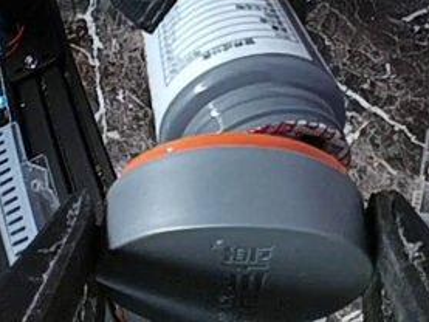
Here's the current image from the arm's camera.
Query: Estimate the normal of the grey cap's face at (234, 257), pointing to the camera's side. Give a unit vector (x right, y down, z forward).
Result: x=-0.02, y=0.71, z=-0.71
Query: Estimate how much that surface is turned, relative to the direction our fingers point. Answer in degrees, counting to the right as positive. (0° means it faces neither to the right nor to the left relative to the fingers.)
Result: 1
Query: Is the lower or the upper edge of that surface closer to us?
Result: upper
